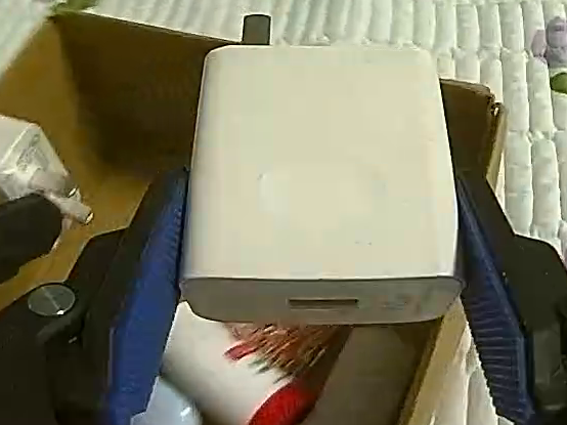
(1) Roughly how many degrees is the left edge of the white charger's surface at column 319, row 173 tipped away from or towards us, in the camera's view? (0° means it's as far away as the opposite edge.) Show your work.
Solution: Normal (right, down, forward): x=-0.06, y=-0.32, z=-0.94
Result: away from us by 1°
